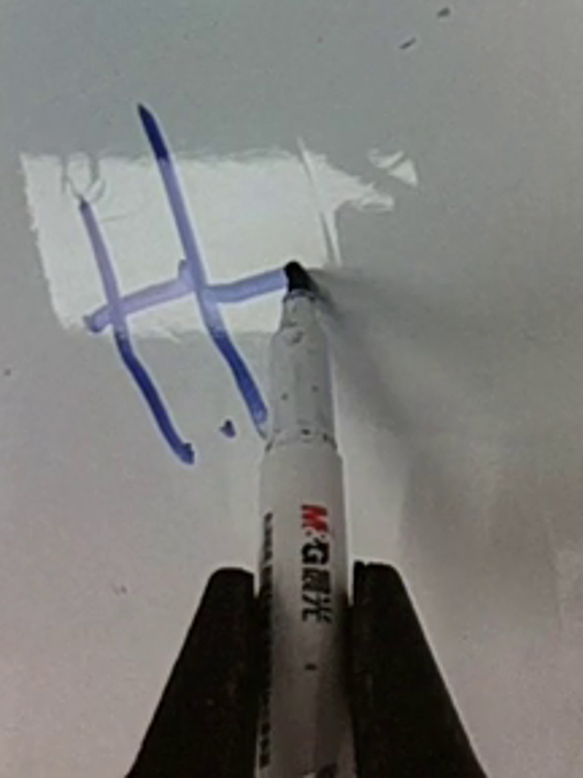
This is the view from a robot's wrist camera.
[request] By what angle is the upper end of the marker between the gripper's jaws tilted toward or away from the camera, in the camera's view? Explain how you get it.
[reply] Ends: upper (299, 263); lower (305, 777)
Axis, lower to upper (right, down, forward): x=0.00, y=-0.59, z=0.80
Result: away from the camera by 50 degrees
